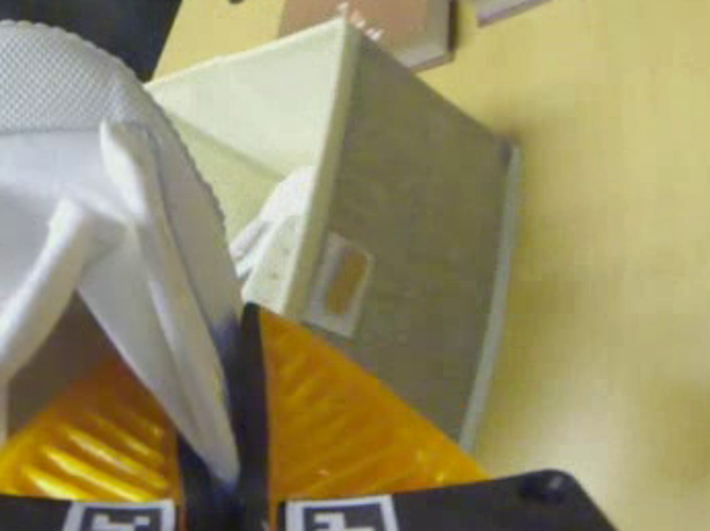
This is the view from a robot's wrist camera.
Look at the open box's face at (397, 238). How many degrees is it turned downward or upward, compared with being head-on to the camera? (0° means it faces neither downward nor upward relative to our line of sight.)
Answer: 3° up
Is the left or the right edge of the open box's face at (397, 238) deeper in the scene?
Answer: Right
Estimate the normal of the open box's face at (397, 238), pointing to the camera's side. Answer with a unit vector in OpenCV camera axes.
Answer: x=0.78, y=0.01, z=-0.63
